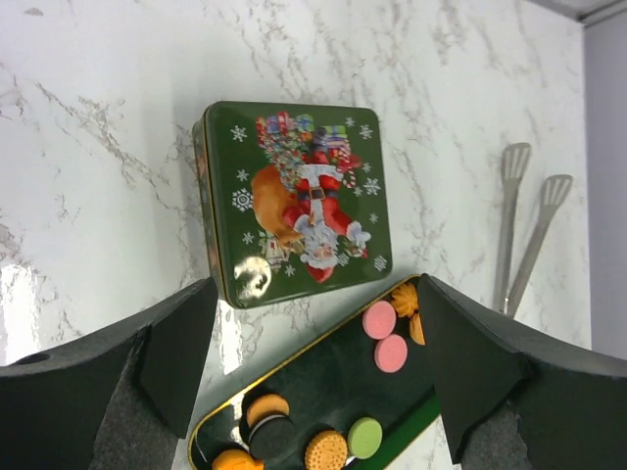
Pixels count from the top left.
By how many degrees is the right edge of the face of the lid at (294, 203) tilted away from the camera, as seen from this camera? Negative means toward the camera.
26
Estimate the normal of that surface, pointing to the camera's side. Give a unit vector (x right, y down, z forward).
[0.47, -0.01, -0.88]
